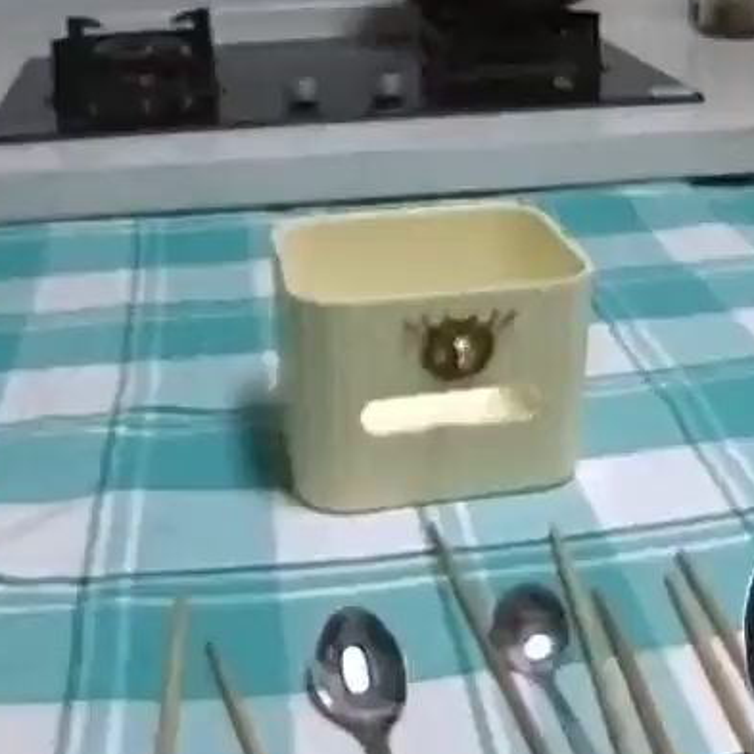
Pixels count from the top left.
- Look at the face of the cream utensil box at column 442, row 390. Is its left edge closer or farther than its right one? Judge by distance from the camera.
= closer
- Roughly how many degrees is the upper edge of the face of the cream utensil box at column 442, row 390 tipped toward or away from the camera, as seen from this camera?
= 28 deg toward the camera
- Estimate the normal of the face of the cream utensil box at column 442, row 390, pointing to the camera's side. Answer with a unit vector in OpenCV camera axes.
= x=0.18, y=0.45, z=-0.87
